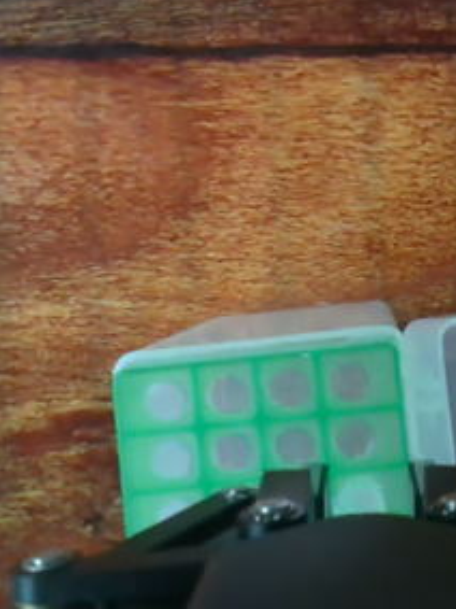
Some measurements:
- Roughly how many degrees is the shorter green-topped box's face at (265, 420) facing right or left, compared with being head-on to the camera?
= Left by 8°
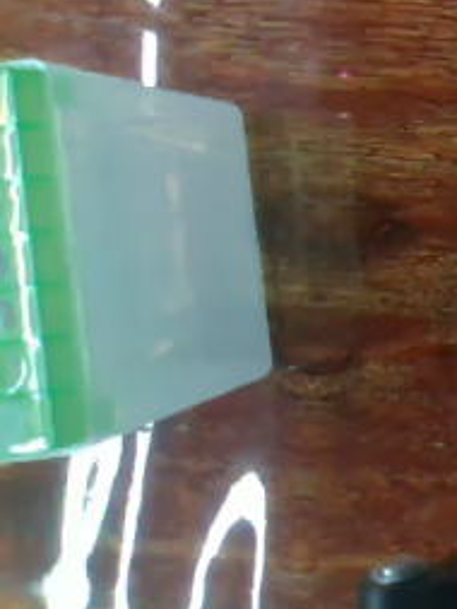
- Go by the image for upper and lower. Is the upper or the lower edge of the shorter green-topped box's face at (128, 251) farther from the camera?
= The upper edge
